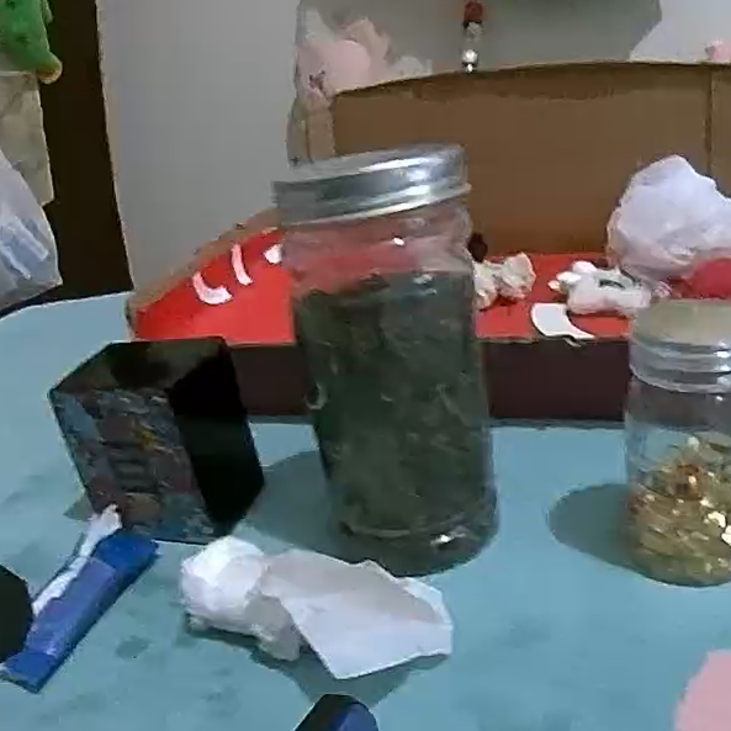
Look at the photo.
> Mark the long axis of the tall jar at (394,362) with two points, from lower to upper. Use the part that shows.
(429,572) and (373,151)
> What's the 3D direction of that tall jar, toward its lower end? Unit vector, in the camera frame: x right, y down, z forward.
(0.15, 0.92, 0.36)
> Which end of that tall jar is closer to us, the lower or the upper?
Upper
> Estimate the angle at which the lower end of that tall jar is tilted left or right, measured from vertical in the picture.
Right by 8°
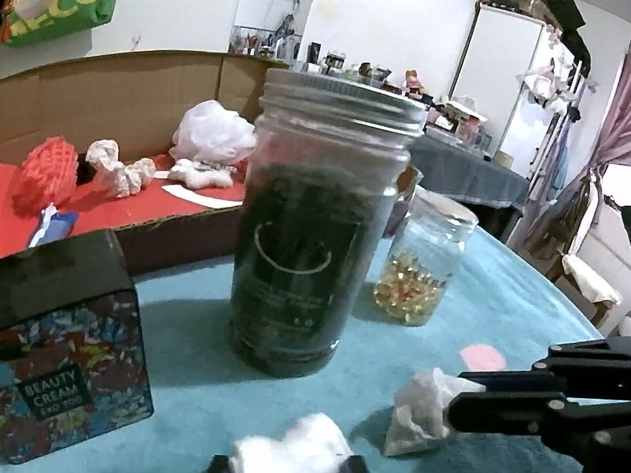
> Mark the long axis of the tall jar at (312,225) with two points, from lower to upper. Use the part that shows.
(270,373) and (355,81)
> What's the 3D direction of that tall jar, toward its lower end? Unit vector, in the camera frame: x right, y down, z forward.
(-0.26, 0.88, 0.39)
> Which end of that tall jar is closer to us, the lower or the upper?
Upper
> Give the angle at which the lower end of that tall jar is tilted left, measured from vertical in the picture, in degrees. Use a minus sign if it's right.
16
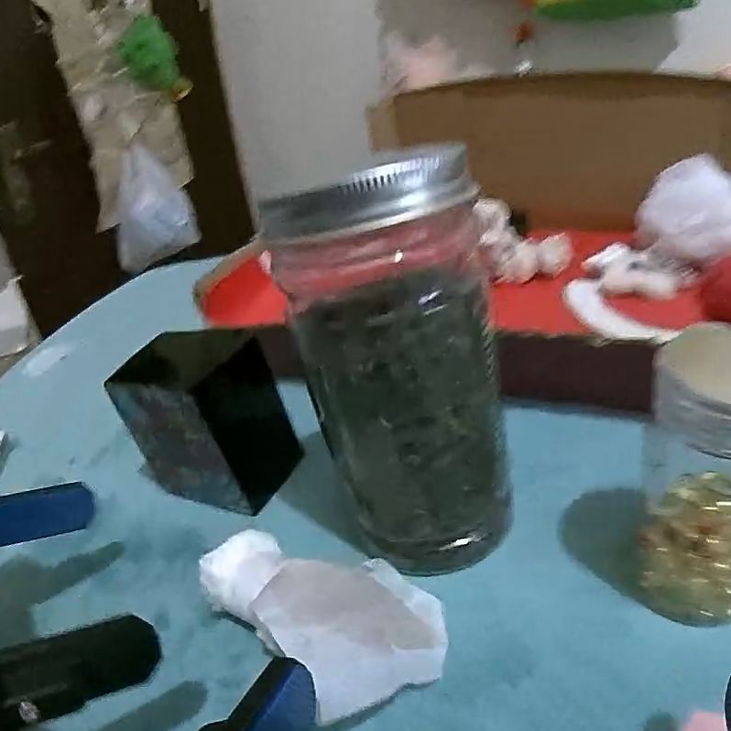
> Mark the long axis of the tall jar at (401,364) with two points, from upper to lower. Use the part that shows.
(359,160) and (451,569)
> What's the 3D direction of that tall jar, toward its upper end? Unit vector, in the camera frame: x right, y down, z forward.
(-0.24, -0.87, -0.44)
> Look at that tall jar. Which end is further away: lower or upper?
Lower
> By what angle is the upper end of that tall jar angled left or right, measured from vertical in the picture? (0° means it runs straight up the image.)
Left by 13°
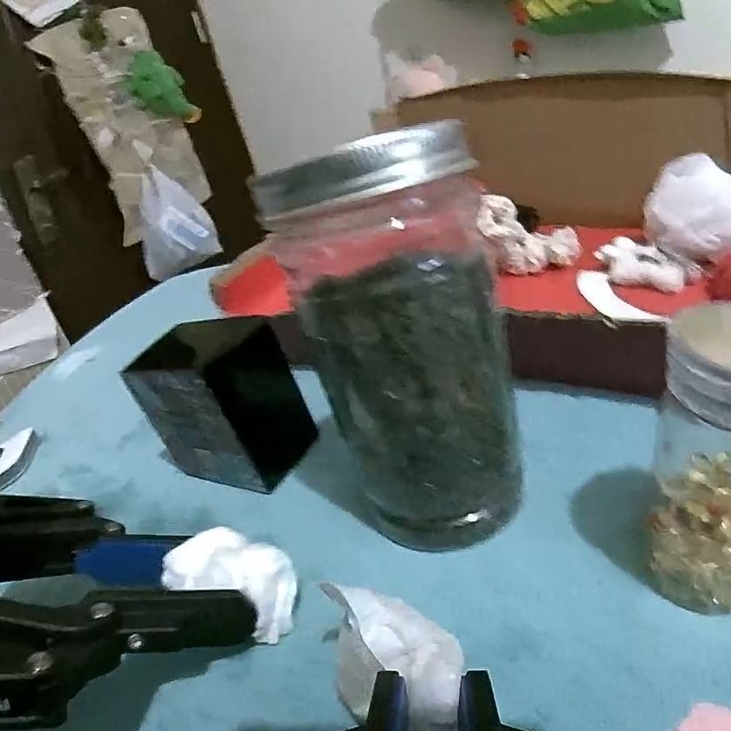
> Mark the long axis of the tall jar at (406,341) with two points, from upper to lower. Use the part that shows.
(354,140) and (456,547)
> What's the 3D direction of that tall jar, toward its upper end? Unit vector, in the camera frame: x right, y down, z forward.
(-0.26, -0.87, -0.42)
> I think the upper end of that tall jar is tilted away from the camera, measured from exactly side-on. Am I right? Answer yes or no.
No
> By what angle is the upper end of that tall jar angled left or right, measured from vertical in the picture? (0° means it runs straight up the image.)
Left by 14°
